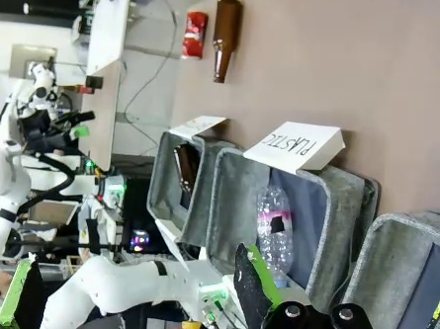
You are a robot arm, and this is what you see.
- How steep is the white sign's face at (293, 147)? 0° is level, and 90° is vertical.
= 50 degrees.
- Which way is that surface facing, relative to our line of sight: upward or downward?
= Upward.
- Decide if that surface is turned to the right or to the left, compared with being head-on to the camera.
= To the left.
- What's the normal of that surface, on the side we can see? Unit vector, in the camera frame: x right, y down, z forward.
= (-0.44, -0.80, -0.41)
